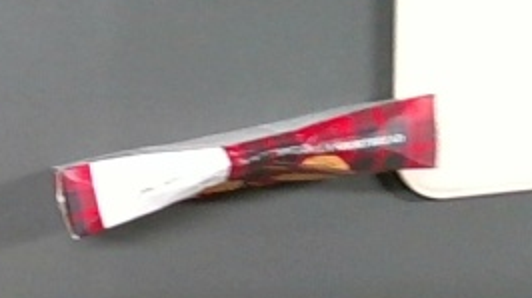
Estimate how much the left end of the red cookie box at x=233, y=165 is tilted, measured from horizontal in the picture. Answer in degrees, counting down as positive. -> 11
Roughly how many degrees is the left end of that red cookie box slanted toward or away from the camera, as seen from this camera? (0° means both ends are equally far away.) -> 16° toward
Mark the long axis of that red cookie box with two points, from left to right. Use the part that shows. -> x=56, y=200 and x=437, y=125
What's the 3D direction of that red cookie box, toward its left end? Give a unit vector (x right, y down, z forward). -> x=-0.94, y=0.16, z=-0.30
